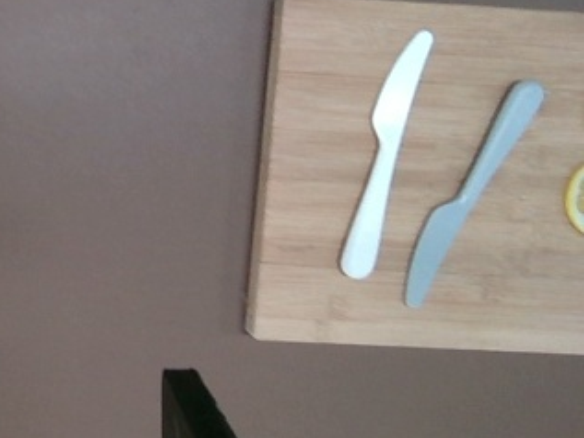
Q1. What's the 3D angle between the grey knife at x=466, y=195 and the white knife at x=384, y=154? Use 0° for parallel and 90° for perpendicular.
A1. 18°

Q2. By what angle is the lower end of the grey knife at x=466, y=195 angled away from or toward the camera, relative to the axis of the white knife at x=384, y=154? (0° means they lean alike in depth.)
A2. Toward by 9°

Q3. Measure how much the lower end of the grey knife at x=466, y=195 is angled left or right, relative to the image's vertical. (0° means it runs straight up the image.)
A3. Left by 32°

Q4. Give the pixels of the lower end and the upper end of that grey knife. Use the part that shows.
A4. x=400, y=301 and x=536, y=81

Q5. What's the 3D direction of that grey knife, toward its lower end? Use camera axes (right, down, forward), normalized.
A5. [-0.50, 0.87, 0.01]

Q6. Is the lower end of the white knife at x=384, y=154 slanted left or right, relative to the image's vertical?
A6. Left

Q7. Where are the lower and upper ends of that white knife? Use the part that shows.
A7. x=355, y=278 and x=413, y=28

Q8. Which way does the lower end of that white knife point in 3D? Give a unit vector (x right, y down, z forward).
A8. [-0.23, 0.97, 0.11]

